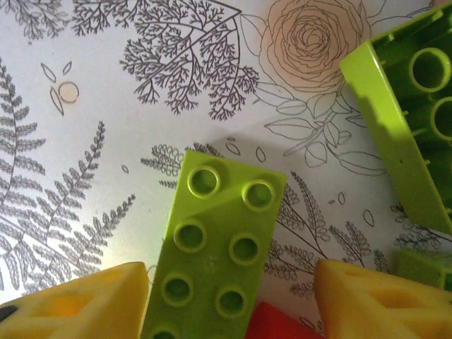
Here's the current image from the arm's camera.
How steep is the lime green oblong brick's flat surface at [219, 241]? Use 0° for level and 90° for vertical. 0°.
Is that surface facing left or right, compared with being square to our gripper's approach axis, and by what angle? Right by 2°.
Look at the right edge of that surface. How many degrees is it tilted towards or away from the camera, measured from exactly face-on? 0°.
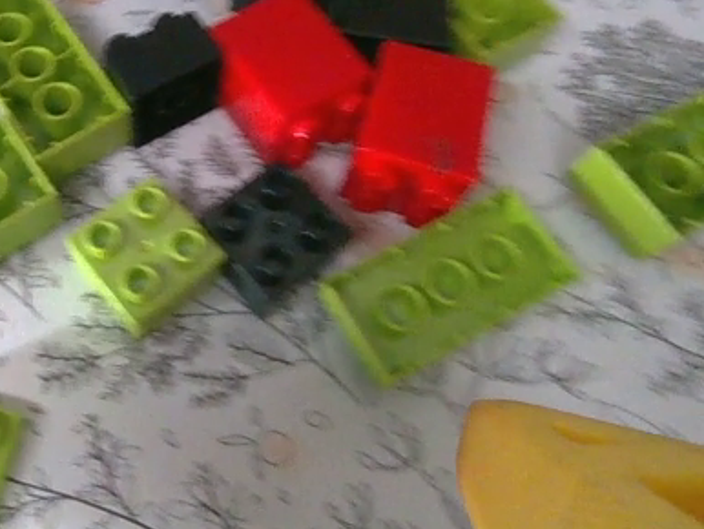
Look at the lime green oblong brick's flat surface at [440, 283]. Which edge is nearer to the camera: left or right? Left.
